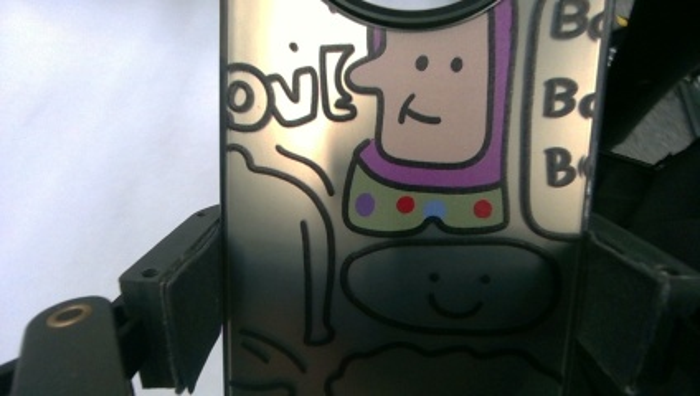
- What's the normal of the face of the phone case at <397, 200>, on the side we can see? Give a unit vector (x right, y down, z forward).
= [-0.07, 0.12, -0.99]
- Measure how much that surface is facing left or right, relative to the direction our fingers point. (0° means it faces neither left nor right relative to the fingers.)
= Left by 4°.
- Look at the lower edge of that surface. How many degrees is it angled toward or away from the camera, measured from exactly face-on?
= Away by 7°.
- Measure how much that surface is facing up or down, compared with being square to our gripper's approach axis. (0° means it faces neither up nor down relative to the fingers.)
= Up by 11°.
